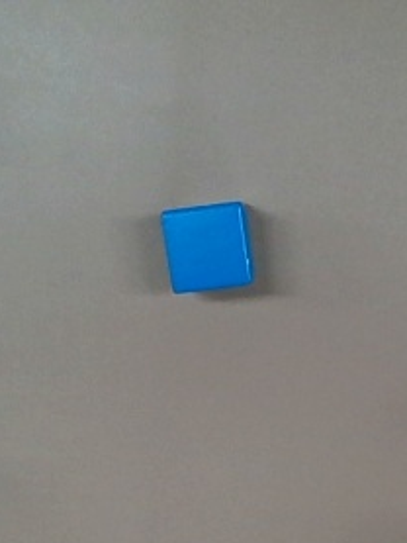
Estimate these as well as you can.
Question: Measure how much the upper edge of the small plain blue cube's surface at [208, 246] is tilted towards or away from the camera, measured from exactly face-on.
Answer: 4° towards

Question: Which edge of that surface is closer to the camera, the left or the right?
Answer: Right

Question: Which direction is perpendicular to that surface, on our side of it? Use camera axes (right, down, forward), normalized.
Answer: [-0.16, 0.10, -0.98]

